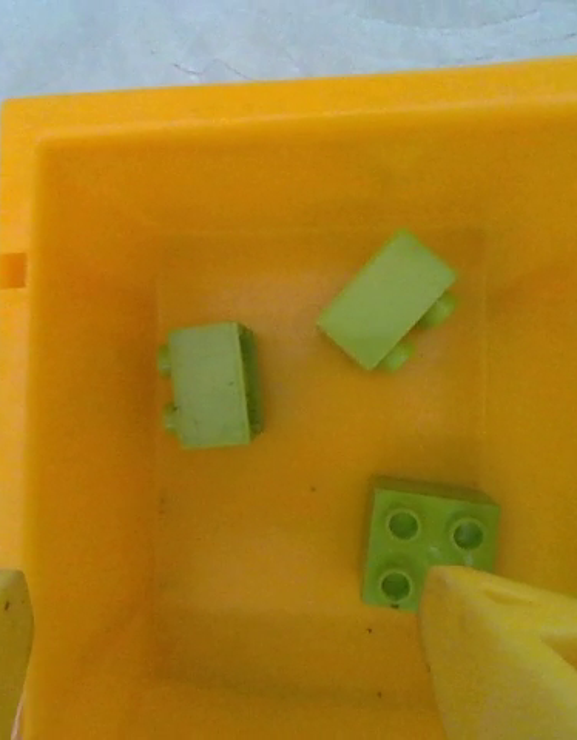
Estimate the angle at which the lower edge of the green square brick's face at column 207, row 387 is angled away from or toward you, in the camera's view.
0 deg.
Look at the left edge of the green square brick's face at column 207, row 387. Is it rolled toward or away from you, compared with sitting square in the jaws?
Away from me.
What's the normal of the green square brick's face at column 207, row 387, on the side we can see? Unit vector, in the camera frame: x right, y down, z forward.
(-0.06, -0.03, -1.00)
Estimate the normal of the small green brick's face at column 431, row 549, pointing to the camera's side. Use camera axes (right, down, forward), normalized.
(-0.10, -0.02, -1.00)
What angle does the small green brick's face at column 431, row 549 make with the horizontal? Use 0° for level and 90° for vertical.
1 deg.
